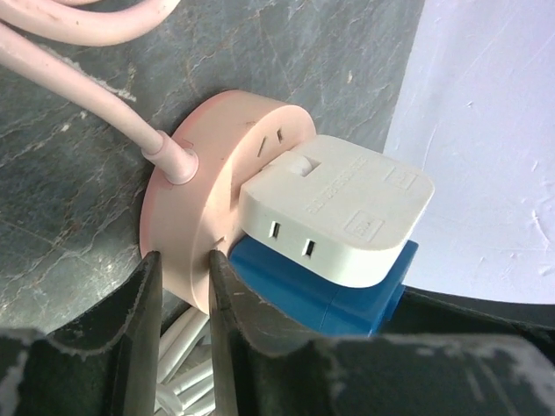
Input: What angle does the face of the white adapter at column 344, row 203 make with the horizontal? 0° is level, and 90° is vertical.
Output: 85°
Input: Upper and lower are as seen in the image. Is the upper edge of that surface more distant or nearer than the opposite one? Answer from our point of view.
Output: more distant
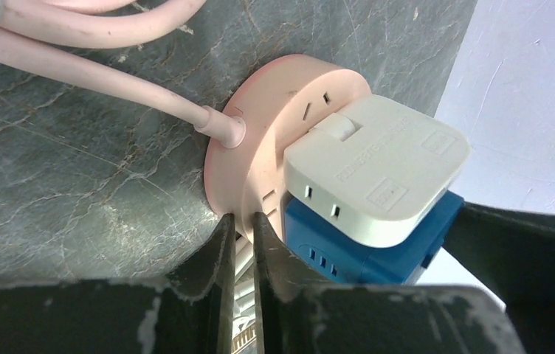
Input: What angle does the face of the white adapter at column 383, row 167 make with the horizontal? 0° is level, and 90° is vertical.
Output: 85°
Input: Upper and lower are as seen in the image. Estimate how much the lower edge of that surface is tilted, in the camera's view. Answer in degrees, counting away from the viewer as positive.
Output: -45
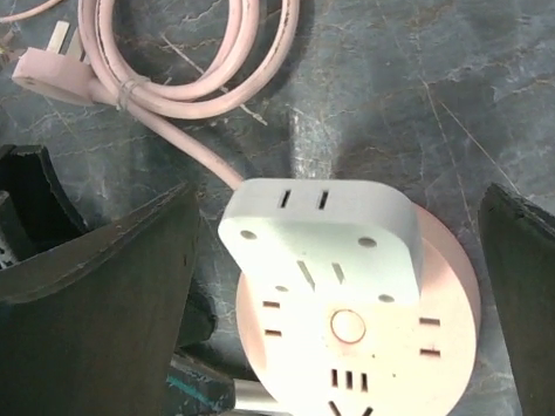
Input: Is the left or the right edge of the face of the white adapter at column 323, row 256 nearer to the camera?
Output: right
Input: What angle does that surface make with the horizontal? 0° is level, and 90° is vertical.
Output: 36°
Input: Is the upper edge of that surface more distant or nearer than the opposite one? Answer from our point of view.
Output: nearer
